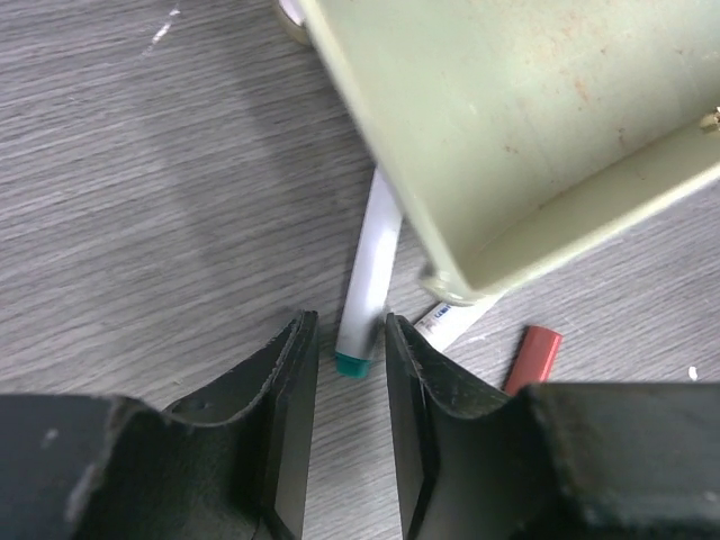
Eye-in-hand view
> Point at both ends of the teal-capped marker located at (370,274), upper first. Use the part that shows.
(392,172) and (348,376)
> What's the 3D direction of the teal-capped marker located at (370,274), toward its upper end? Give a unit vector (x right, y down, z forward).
x=0.21, y=-0.97, z=0.06
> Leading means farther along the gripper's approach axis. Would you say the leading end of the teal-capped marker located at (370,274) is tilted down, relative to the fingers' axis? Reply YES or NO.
NO
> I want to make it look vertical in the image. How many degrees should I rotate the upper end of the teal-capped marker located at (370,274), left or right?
turn it left by 12 degrees
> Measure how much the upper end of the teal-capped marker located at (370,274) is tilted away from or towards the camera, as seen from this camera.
away by 3 degrees
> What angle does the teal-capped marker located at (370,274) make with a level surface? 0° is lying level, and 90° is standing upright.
1 degree
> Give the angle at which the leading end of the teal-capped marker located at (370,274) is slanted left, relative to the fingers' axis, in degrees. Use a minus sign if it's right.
-15
